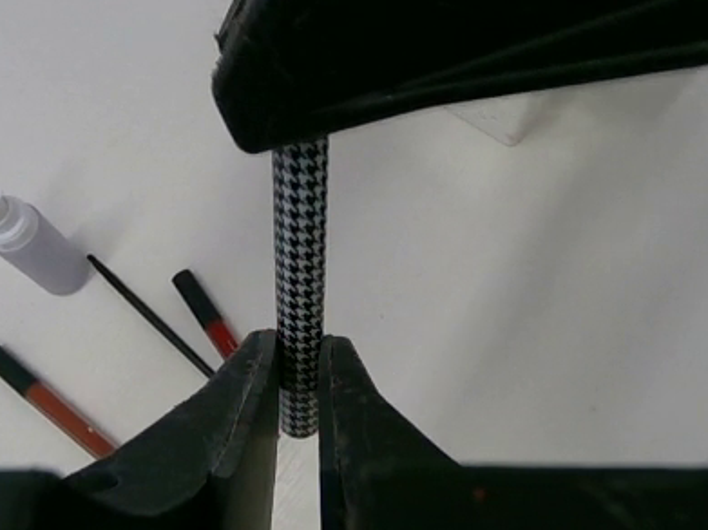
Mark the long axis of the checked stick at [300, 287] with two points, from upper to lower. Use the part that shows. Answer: [302, 137] and [299, 438]
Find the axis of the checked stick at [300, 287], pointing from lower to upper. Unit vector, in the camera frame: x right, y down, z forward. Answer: (0.05, -0.83, -0.56)
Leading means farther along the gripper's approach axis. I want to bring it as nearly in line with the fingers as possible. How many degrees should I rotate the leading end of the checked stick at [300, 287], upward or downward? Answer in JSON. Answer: {"turn": "down", "degrees": 74}
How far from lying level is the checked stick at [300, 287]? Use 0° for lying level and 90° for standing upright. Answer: 53 deg
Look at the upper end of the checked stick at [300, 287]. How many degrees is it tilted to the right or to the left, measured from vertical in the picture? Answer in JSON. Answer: {"direction": "right", "degrees": 1}
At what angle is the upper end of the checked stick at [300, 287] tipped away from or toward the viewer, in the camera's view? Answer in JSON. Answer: {"direction": "toward", "degrees": 38}
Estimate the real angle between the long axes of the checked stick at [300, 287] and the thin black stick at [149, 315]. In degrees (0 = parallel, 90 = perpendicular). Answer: 69 deg
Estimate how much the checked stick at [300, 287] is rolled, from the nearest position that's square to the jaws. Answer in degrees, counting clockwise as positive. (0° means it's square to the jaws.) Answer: 2
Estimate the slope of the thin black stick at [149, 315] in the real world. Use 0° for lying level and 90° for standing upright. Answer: 0 deg
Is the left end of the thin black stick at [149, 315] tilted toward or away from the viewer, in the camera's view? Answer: Away
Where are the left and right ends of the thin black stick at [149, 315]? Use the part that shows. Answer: [87, 255] and [210, 374]
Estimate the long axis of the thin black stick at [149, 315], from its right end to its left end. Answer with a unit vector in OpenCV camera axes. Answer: (-0.74, -0.64, 0.21)
